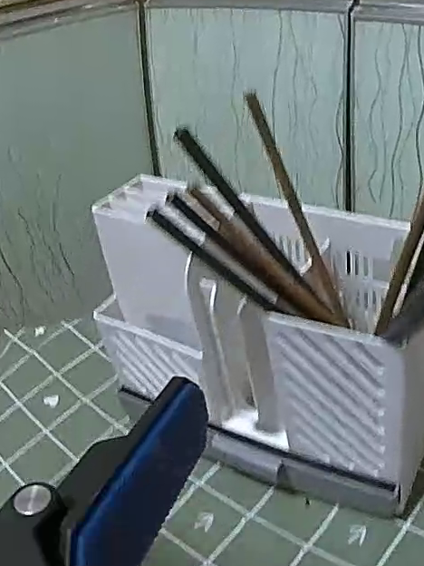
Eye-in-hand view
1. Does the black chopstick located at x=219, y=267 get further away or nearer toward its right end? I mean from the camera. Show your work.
Ends: right x=292, y=321; left x=148, y=210
Axis, left to right (right, down, forward): (0.73, 0.53, 0.43)
Result: further away
